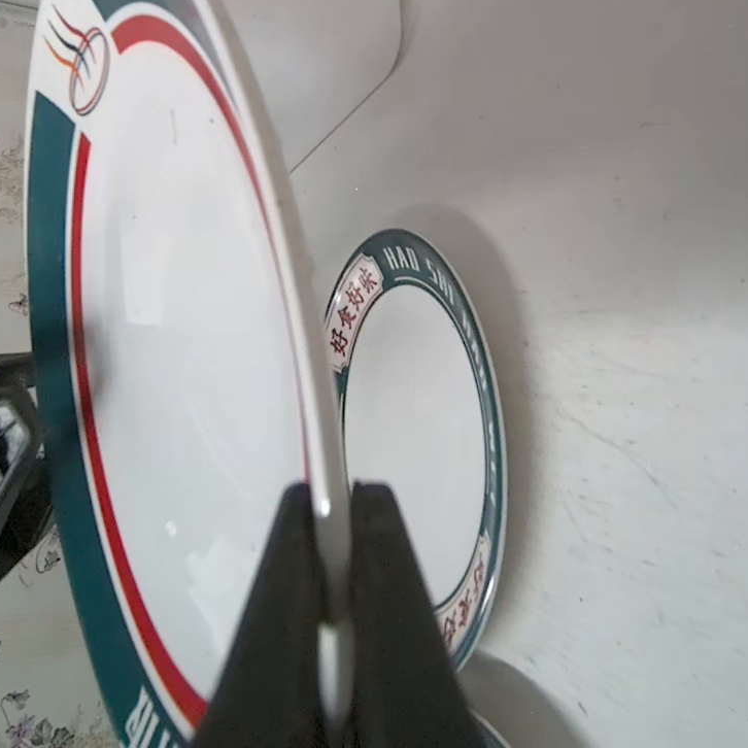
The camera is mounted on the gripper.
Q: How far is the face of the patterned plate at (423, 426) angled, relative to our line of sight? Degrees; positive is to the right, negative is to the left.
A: -58
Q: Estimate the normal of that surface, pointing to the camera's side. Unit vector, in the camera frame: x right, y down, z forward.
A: x=-0.88, y=0.00, z=-0.47
